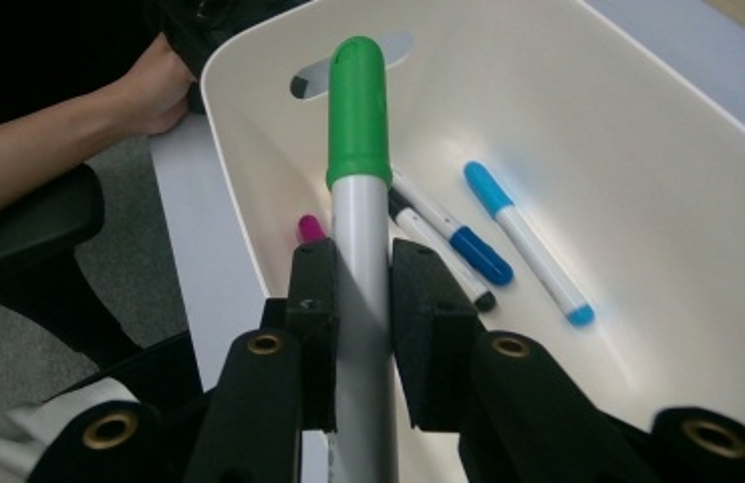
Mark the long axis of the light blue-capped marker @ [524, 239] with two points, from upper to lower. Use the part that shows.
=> [467, 164] and [587, 323]
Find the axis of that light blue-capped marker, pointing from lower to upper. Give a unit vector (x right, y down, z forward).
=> (-0.44, -0.80, 0.41)
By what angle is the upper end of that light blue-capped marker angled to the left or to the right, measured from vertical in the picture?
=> 37 deg left
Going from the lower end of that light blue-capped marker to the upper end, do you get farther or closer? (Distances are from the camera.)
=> farther
